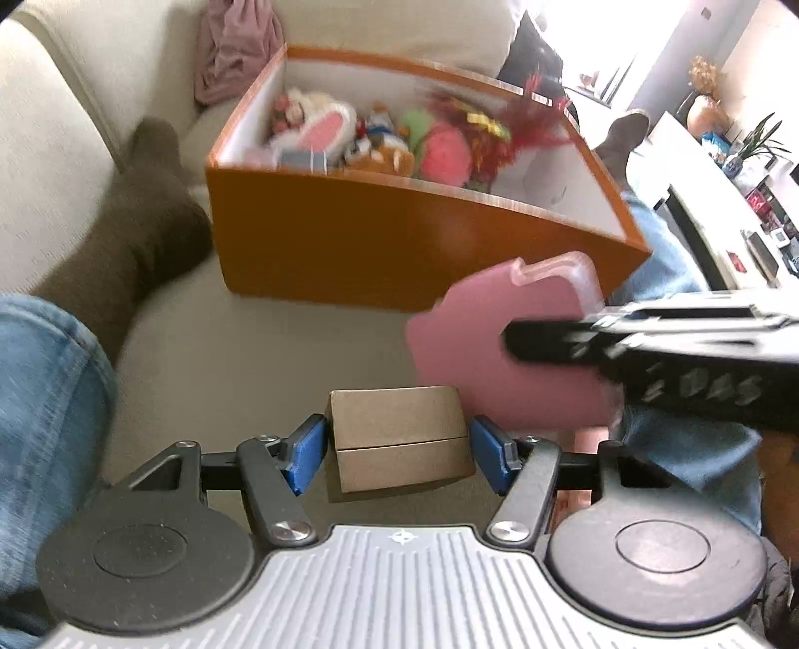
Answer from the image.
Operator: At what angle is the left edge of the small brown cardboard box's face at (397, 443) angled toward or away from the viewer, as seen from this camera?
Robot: Toward by 15°
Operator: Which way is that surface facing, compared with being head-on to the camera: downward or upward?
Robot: Up
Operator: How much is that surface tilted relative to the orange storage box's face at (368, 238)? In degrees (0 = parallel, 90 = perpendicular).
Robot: 87°
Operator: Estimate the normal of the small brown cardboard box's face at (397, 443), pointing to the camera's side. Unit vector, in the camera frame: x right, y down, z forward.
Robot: (0.27, -0.45, -0.85)
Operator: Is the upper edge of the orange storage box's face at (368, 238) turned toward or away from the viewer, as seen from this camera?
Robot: Toward
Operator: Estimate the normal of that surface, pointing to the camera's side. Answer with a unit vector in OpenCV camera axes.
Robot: (0.02, 0.86, -0.51)
